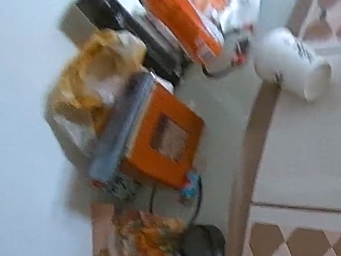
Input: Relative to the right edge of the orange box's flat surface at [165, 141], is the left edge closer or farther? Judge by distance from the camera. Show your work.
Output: Normal (right, down, forward): (0.65, 0.00, -0.76)
Result: Closer.
